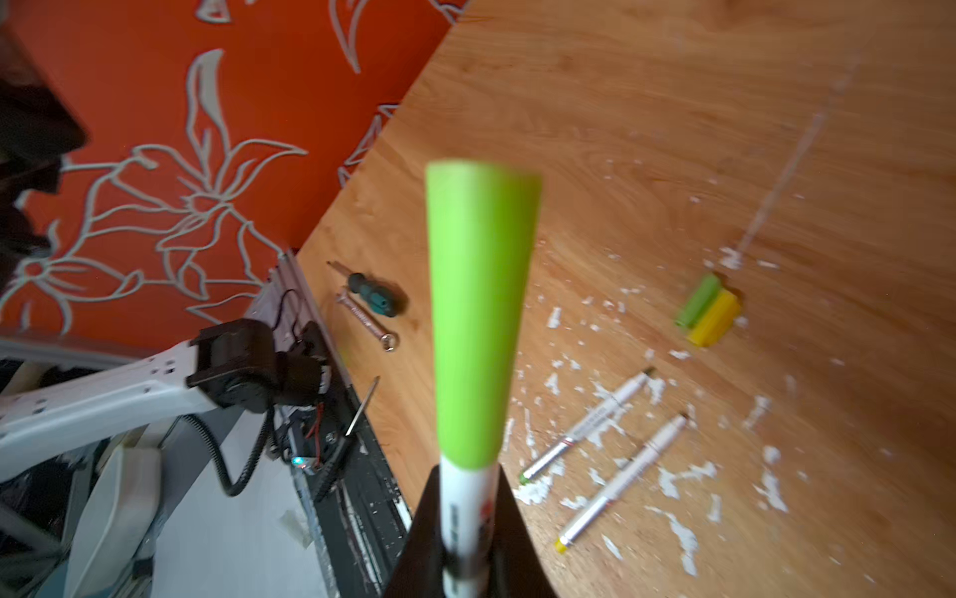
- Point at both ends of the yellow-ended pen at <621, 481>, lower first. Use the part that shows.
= <556, 547> and <686, 415>
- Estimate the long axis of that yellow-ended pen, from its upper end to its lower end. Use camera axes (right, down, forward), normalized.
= x=-0.66, y=0.74, z=0.13
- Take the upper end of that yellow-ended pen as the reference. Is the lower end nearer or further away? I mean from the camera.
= further away
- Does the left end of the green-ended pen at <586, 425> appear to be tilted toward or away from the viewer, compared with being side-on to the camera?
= away from the viewer
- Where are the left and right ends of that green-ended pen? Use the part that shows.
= <521, 480> and <653, 368>
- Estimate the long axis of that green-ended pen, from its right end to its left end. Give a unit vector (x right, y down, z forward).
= x=-0.72, y=0.68, z=0.17
